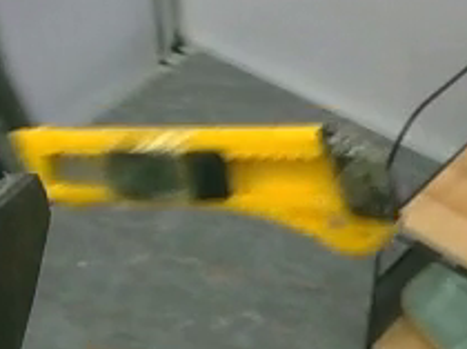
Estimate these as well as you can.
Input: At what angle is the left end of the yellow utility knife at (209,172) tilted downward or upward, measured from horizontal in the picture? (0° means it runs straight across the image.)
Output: 4° up
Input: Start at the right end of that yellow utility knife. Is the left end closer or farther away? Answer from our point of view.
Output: farther away
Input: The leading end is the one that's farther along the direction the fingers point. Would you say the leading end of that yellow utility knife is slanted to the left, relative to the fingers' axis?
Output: yep
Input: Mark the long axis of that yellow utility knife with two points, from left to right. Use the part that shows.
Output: (10,159) and (400,184)
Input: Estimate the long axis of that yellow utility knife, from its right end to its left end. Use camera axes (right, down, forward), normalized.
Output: [-0.87, -0.06, 0.50]
